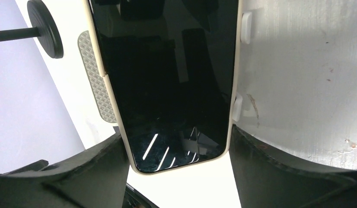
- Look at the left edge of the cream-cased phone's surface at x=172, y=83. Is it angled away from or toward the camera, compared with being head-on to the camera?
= toward
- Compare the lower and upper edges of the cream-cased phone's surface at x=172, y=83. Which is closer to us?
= upper
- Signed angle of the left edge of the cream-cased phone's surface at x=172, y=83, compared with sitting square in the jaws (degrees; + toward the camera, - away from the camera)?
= 12
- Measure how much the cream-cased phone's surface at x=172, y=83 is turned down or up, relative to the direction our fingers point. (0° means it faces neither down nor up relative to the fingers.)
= 23° up
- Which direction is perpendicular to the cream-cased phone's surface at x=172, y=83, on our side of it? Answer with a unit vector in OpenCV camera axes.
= (0.18, 0.44, -0.88)
